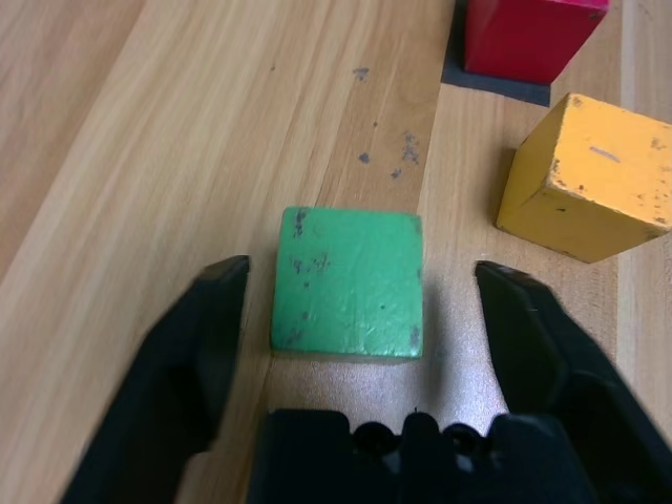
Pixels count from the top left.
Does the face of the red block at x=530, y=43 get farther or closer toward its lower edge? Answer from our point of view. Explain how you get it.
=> Normal (right, down, forward): [-0.16, 0.93, -0.33]
Result: Farther.
